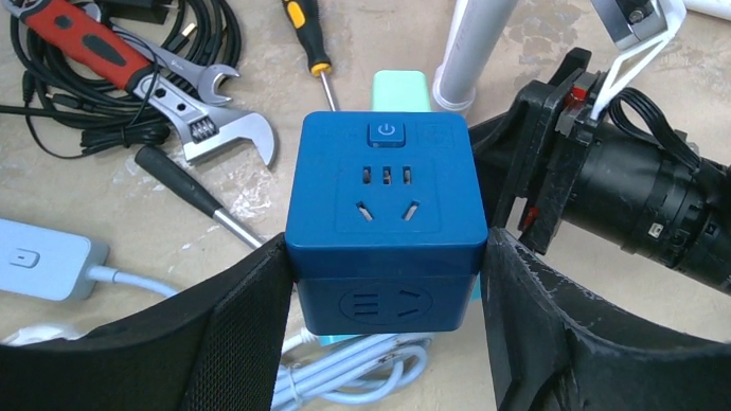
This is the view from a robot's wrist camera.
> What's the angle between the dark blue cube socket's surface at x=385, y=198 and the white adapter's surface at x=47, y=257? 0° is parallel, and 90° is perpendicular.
22 degrees
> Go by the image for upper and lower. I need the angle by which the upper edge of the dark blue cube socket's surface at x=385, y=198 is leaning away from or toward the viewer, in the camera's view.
36 degrees away
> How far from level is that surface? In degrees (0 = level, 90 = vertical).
23 degrees
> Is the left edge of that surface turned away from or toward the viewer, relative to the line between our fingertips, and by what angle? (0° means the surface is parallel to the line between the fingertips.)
4 degrees toward
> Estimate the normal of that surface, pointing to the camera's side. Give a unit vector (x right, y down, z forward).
(-0.02, -0.58, -0.81)
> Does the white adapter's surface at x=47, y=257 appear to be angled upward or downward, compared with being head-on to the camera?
Up
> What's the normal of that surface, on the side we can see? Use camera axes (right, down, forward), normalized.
(0.00, -0.23, -0.97)
